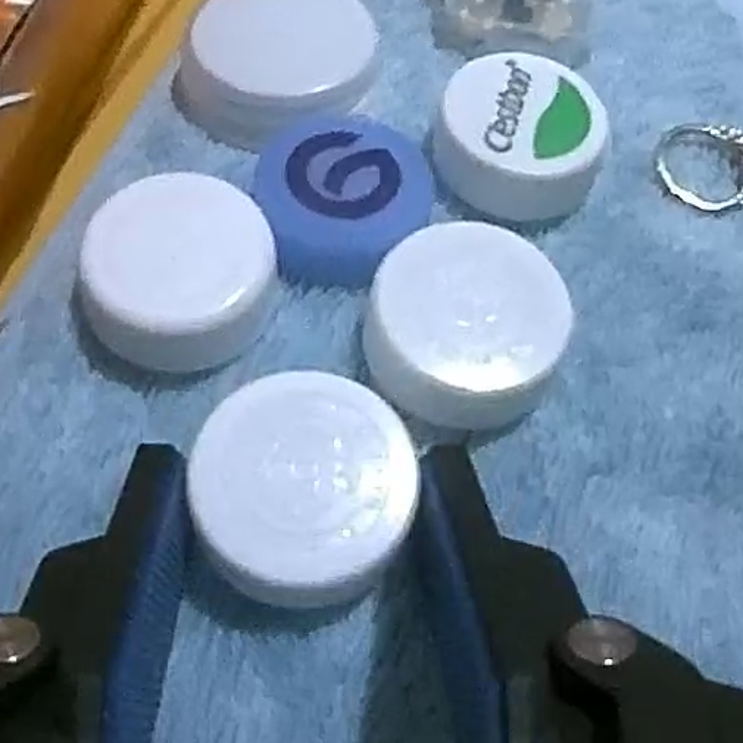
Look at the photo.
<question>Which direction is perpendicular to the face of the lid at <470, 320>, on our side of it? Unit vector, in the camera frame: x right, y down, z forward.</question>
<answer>[0.08, -0.45, -0.89]</answer>
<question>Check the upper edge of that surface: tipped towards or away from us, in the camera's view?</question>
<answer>away</answer>
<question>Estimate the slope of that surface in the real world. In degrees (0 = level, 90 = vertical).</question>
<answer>0°</answer>
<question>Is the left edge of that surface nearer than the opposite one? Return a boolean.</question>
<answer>true</answer>
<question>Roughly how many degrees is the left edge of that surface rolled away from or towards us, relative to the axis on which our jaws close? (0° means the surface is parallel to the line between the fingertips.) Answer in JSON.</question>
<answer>{"direction": "none", "degrees": 0}</answer>
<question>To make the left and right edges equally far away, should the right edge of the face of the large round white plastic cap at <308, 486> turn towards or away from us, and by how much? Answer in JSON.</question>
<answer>{"turn": "none", "degrees": 0}</answer>
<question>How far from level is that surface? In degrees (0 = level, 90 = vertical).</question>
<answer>1°</answer>
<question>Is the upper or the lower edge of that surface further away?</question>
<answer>the upper edge</answer>
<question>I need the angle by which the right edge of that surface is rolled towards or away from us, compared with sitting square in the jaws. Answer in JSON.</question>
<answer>{"direction": "towards", "degrees": 1}</answer>
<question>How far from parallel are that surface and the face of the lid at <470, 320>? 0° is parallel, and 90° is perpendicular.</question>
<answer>1°</answer>
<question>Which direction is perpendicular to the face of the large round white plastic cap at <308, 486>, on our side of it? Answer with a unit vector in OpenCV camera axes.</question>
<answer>[0.07, -0.44, -0.90]</answer>
